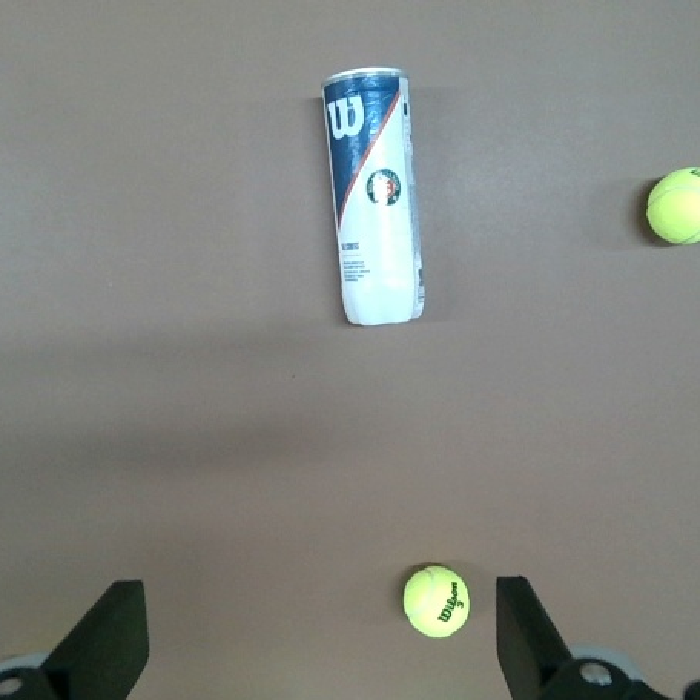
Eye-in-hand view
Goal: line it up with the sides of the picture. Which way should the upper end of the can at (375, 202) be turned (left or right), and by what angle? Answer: Turn it 4° right
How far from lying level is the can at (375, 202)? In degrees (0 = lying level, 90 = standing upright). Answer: 0°
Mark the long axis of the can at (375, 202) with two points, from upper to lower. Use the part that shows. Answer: (364, 67) and (384, 324)
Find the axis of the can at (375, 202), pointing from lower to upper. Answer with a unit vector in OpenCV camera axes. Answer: (-0.09, -0.98, -0.17)
